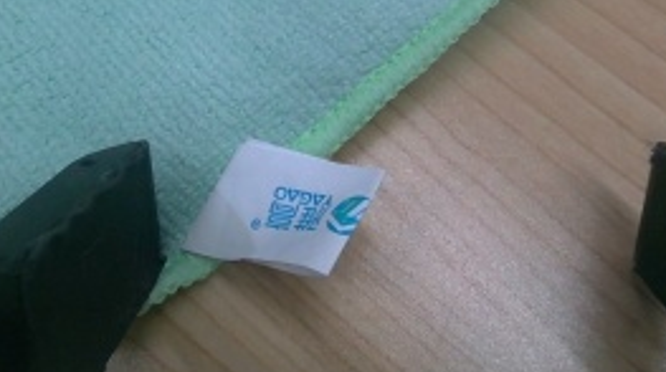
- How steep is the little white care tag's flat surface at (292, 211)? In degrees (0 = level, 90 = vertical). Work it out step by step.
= Normal (right, down, forward): x=-0.16, y=-0.29, z=-0.94
Up: x=-0.05, y=-0.35, z=-0.94
Result: 7 deg.
